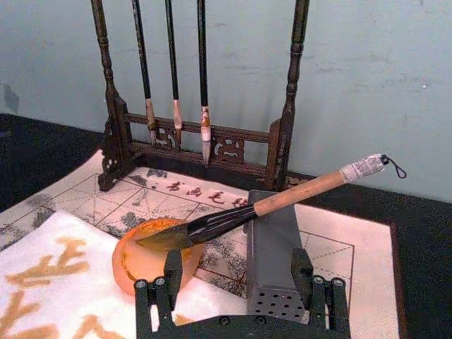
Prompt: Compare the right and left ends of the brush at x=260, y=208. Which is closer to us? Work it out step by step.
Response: Ends: right x=388, y=159; left x=139, y=252
Axis, left to right (right, down, forward): x=0.88, y=-0.38, z=-0.29
Result: right

